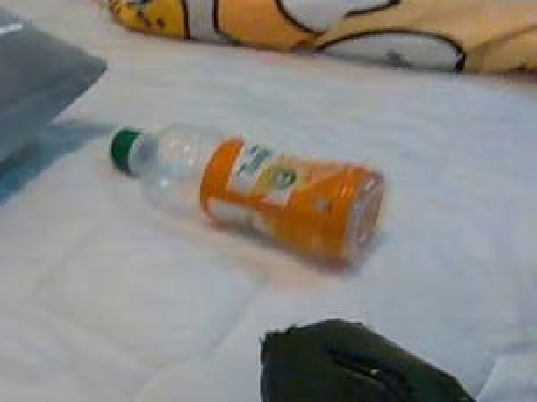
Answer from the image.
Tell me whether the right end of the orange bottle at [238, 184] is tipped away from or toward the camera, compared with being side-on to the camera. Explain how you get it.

Ends: right [376, 230]; left [112, 143]
Axis, left to right (right, down, forward): [0.80, 0.30, -0.51]
Result: toward

